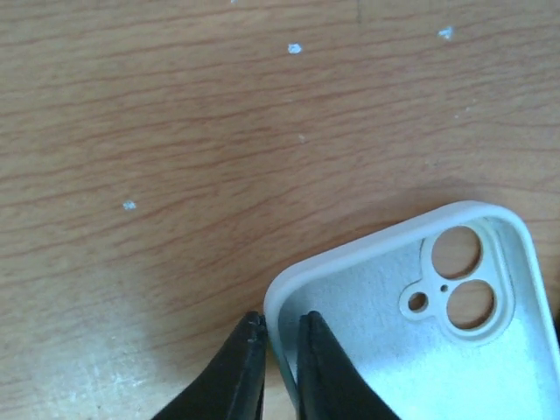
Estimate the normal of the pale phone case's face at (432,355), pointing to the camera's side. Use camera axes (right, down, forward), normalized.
[0.13, 0.17, -0.98]
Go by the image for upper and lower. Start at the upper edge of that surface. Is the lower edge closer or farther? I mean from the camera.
farther
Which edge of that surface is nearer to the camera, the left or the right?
left
